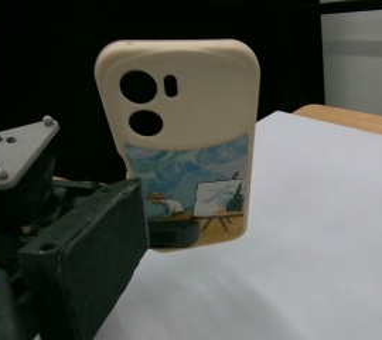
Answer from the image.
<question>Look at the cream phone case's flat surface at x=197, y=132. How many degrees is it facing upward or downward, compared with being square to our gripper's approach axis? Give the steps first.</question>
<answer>Normal (right, down, forward): (0.03, 0.65, -0.76)
Fingers: (0.20, -0.31, 0.93)
Result: 24 degrees downward</answer>
